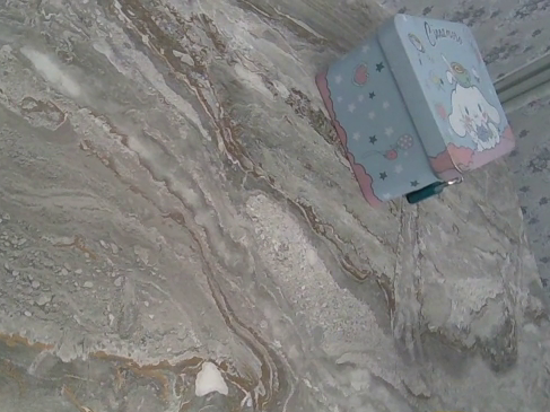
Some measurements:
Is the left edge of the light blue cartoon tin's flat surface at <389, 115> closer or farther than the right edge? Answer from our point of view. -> Farther
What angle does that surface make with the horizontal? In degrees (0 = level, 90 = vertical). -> 87°
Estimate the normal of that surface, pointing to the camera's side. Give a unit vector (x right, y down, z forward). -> [-0.62, 0.21, -0.75]
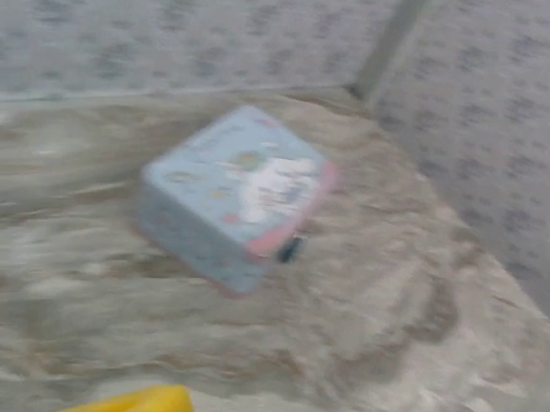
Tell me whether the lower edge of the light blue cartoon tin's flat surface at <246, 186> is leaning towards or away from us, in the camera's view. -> Towards
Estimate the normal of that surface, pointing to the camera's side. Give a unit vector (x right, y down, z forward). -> [0.36, -0.63, -0.69]
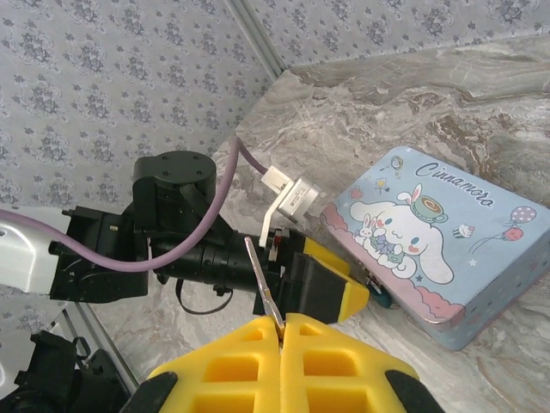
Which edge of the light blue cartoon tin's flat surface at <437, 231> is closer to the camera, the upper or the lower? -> Lower
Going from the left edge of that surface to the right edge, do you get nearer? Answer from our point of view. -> Yes
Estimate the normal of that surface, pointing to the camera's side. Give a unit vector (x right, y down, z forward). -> [-0.51, -0.59, -0.63]
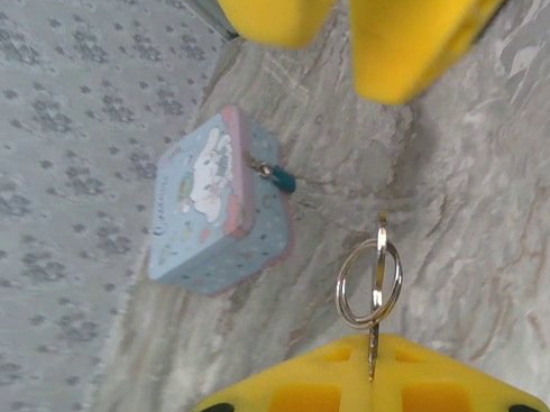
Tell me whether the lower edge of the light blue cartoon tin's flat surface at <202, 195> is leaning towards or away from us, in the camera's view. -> Towards
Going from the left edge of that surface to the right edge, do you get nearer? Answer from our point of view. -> Yes
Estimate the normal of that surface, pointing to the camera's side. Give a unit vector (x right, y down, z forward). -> [-0.65, -0.42, -0.63]
